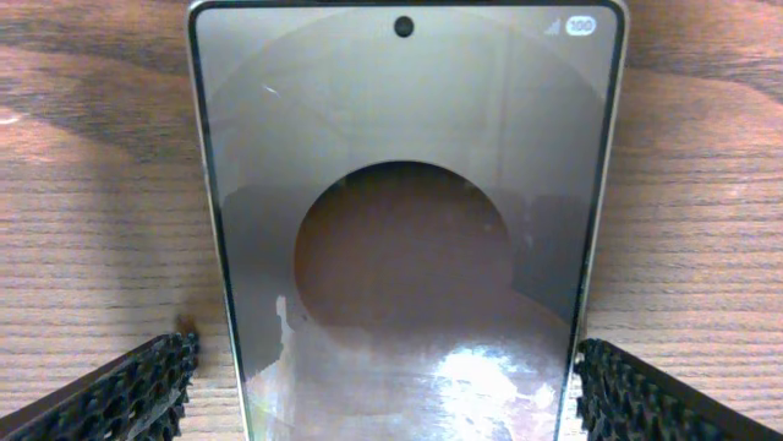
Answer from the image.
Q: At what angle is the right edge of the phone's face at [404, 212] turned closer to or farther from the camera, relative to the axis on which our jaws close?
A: 0 deg
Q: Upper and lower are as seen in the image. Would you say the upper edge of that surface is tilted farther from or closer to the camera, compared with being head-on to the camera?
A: Closer to the camera
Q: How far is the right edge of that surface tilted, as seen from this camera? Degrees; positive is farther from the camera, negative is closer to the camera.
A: 2
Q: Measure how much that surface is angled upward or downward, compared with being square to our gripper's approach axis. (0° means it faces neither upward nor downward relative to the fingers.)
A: 8 deg upward
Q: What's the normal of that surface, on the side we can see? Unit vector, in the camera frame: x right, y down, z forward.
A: [0.00, 0.31, -0.95]
